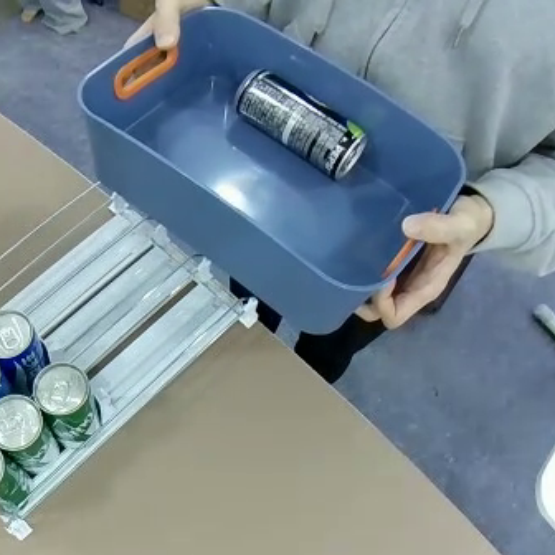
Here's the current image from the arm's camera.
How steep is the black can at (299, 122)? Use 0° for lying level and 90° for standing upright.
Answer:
2 deg
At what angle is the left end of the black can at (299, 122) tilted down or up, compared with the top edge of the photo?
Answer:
34 deg up
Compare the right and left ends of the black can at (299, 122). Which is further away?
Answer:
the left end
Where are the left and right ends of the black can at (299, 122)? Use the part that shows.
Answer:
(240, 85) and (356, 162)
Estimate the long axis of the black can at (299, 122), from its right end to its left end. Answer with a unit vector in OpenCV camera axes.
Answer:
[-0.77, -0.62, 0.14]
